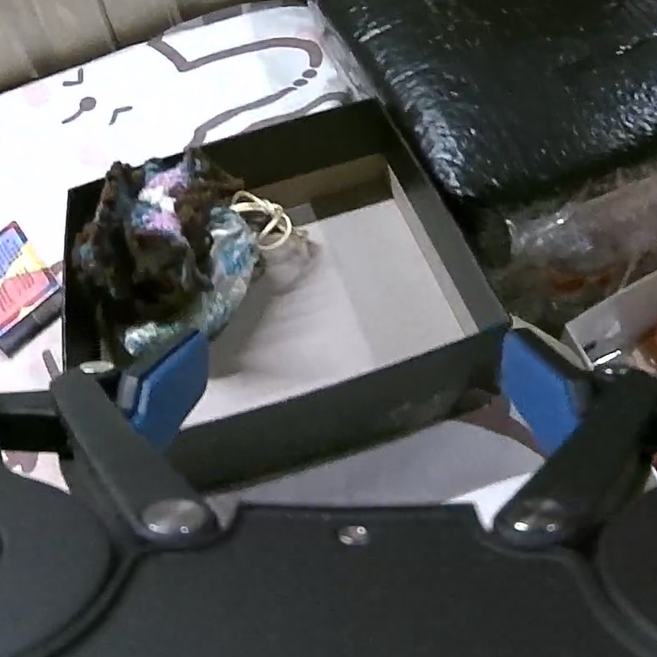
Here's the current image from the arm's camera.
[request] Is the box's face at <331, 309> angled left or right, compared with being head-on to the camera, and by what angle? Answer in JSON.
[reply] {"direction": "left", "degrees": 9}
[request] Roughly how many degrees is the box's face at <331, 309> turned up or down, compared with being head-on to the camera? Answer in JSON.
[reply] {"direction": "up", "degrees": 33}
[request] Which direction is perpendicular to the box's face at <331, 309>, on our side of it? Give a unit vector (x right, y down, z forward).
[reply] (-0.14, -0.52, -0.84)
